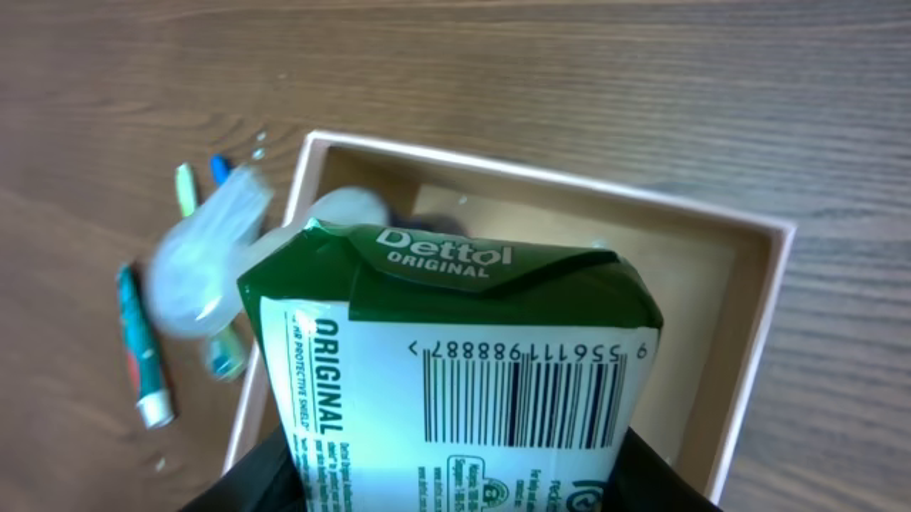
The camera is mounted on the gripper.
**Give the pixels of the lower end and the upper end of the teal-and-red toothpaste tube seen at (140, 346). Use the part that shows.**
(159, 427) and (121, 265)

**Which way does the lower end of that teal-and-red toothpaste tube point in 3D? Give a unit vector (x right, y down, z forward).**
x=0.42, y=0.86, z=-0.29

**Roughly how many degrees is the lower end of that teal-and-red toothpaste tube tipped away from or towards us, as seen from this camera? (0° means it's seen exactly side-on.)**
Towards by 20°.

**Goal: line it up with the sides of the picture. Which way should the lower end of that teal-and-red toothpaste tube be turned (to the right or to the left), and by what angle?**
Turn it left by 13°.

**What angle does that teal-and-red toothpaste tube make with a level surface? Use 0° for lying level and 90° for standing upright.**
2°.

